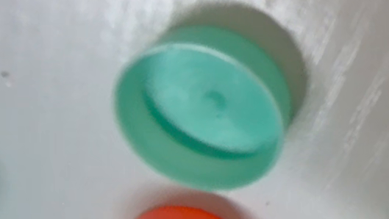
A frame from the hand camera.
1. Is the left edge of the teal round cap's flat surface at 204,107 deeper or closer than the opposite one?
deeper
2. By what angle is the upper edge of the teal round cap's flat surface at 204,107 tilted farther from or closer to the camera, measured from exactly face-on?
38° closer
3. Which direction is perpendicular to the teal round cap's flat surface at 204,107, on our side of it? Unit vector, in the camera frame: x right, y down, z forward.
[-0.35, 0.58, -0.73]
